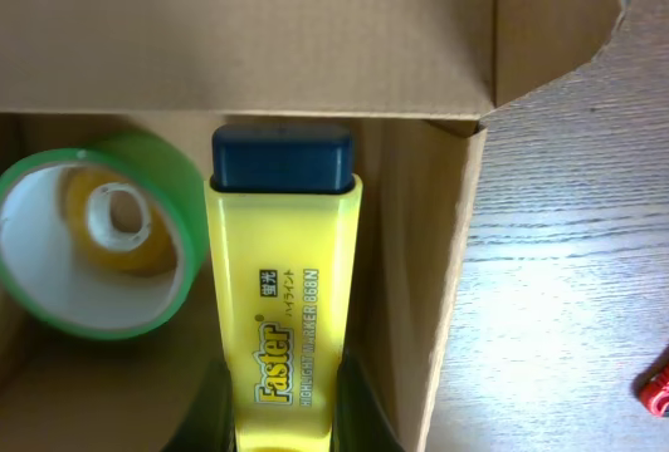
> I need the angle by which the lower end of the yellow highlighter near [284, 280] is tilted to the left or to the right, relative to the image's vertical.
0 degrees
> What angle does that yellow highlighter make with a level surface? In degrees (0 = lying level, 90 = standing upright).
1 degree
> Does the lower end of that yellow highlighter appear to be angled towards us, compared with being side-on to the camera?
No
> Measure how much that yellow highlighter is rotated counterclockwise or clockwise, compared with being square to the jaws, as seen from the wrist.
0 degrees
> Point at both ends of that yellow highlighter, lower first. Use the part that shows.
[283, 451] and [285, 125]
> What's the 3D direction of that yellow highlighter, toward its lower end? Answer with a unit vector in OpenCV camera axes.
(-0.05, 0.92, 0.39)
